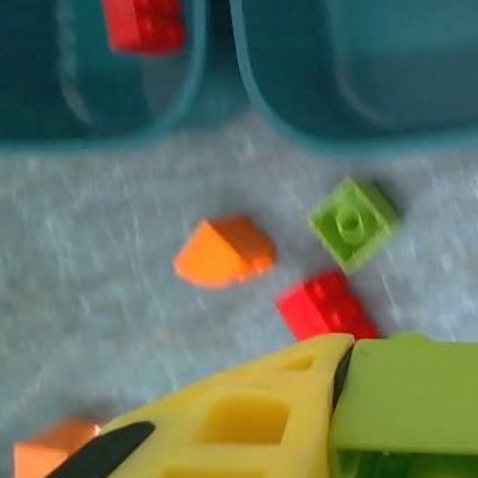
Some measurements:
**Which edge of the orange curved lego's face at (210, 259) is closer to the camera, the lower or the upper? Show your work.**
Normal (right, down, forward): x=-0.59, y=0.14, z=-0.79
Result: the upper edge

